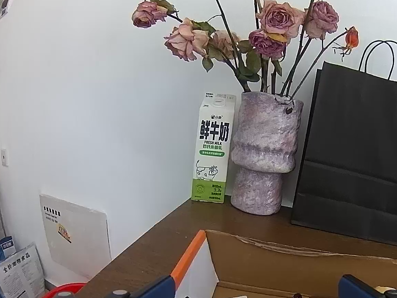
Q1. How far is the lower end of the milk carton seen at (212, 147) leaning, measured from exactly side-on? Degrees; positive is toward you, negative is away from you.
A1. -7

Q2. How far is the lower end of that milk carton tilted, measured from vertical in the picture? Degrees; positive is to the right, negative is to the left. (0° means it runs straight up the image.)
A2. -5

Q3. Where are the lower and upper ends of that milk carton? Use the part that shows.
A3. (208, 201) and (218, 93)

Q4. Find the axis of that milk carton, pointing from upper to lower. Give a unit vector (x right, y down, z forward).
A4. x=-0.07, y=0.99, z=0.13

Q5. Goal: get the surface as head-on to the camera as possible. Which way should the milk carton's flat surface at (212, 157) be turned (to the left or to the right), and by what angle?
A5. turn it to the right by 5 degrees

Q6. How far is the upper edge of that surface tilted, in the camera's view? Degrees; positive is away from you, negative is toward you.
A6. -9

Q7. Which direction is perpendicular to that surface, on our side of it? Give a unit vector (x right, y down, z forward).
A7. x=-0.14, y=0.12, z=-0.98

